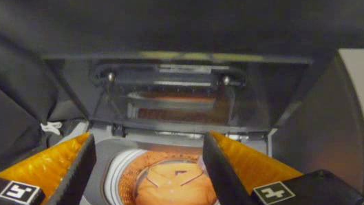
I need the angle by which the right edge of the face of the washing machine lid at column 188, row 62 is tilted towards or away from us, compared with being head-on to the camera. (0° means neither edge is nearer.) Towards by 3°.
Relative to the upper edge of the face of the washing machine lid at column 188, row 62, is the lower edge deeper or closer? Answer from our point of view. Deeper.
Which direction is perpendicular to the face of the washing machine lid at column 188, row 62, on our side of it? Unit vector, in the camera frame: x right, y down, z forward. (-0.08, 0.82, -0.56)
